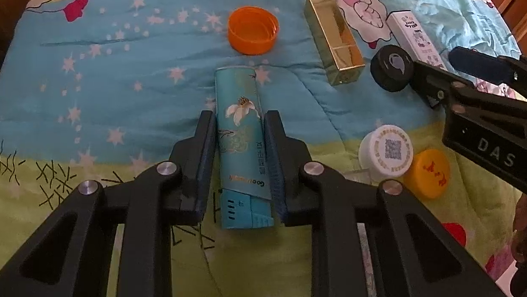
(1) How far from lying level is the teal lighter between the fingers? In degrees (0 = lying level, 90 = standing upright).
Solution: 1°
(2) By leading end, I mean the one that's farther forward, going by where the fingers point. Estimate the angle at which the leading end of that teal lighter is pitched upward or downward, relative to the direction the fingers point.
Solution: Upward by 39°
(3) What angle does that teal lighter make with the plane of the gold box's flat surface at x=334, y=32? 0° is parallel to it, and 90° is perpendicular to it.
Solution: 1°
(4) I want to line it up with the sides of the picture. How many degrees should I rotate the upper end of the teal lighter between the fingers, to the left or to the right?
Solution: Turn it to the right by 6°
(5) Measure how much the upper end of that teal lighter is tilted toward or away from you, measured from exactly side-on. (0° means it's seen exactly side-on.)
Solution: Away from me by 15°
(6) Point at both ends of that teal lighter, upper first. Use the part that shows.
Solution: x=232, y=67 and x=248, y=229
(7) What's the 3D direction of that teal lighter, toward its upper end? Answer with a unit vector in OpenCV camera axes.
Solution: [-0.13, -0.96, 0.23]
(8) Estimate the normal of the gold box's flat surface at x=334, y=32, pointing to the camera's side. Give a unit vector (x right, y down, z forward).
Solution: [0.05, -0.22, -0.97]
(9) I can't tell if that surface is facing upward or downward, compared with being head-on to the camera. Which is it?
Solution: Upward
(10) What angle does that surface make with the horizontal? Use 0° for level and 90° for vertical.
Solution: 6°
